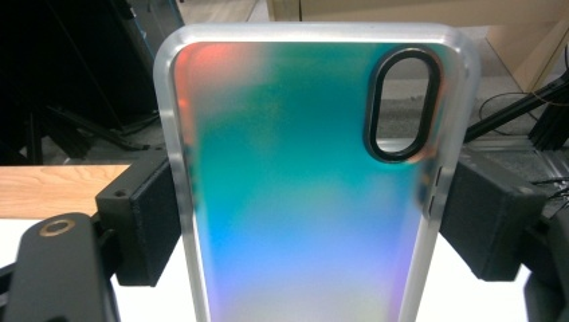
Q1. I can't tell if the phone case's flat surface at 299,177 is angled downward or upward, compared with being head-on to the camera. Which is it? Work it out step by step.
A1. Normal (right, down, forward): x=-0.03, y=0.39, z=-0.92
Result: Downward.

